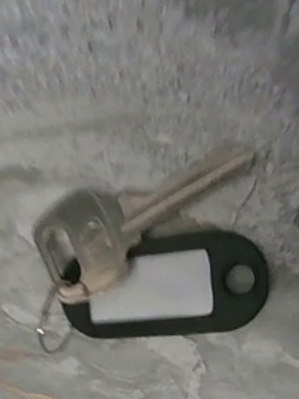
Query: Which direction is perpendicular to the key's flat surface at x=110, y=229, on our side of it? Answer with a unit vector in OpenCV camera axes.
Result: (-0.33, -0.01, -0.94)
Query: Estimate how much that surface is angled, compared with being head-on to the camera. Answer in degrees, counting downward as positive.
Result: 2
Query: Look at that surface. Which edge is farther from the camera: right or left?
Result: left
